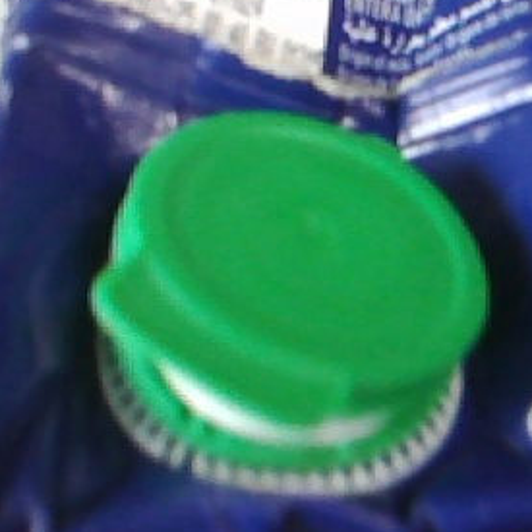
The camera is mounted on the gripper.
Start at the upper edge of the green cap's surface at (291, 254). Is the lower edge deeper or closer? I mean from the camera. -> closer
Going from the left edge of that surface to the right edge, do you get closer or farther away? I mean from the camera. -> farther away
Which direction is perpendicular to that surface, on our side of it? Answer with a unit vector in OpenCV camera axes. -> (0.22, -0.64, -0.74)
